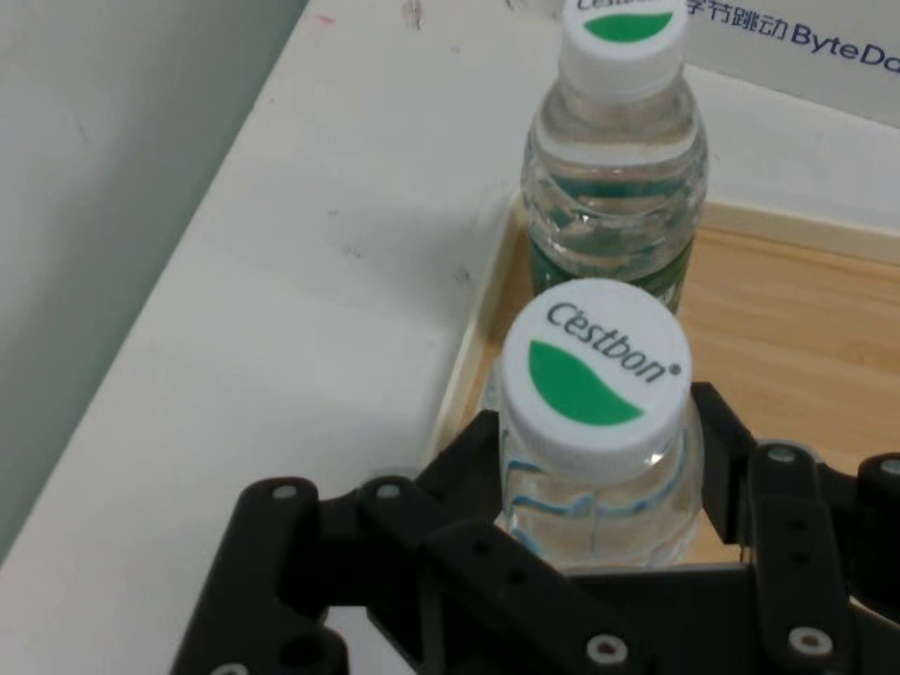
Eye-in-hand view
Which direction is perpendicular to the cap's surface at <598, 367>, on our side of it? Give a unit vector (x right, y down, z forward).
x=-0.14, y=-0.59, z=-0.80
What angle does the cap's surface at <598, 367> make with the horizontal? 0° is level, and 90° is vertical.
13 deg.
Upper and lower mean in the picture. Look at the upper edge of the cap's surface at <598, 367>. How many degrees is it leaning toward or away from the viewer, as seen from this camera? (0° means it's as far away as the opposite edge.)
34 deg away.
